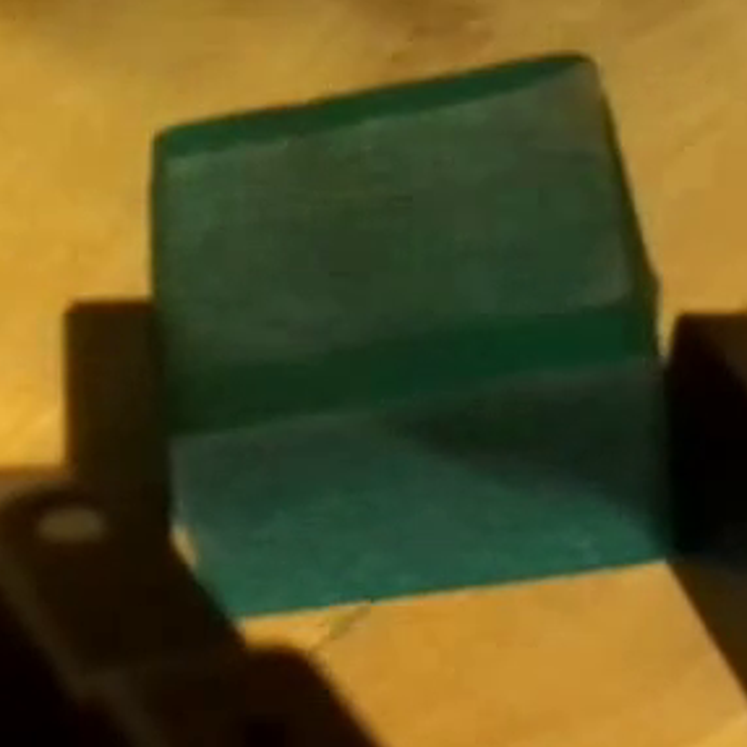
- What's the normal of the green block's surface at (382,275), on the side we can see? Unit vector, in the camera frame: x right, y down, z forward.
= x=-0.10, y=-0.50, z=-0.86
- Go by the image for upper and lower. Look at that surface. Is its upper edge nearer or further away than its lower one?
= Further away
